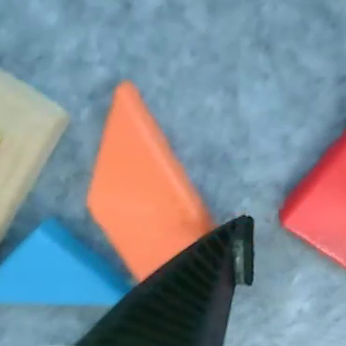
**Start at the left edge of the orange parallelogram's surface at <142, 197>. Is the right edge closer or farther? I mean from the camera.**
Closer.

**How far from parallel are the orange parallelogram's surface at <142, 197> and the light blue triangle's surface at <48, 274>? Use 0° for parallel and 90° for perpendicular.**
7 deg.

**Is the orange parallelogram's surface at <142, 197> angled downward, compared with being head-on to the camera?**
Yes.

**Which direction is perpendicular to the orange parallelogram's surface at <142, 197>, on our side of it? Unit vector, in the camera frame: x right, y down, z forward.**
x=-0.29, y=0.34, z=-0.90

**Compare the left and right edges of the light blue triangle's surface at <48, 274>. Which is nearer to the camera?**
The right edge.

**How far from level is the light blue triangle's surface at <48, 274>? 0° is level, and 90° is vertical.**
2 deg.

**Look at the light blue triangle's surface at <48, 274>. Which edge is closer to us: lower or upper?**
The upper edge.

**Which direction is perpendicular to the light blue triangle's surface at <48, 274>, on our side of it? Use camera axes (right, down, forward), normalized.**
x=-0.17, y=0.36, z=-0.92

